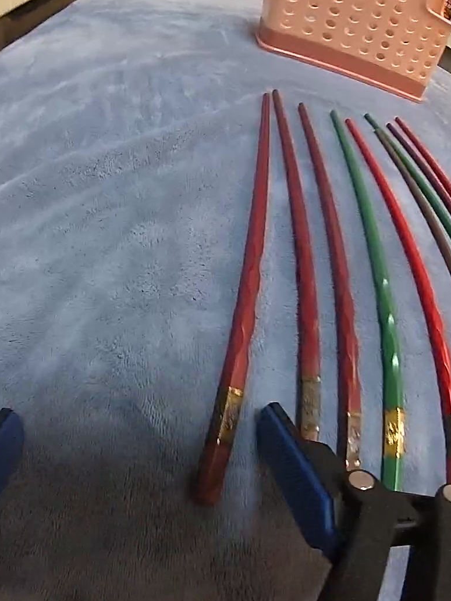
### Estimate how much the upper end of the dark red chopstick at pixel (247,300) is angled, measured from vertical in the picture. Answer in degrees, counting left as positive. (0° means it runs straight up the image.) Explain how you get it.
Ends: upper (265,93); lower (203,504)
Result: -9

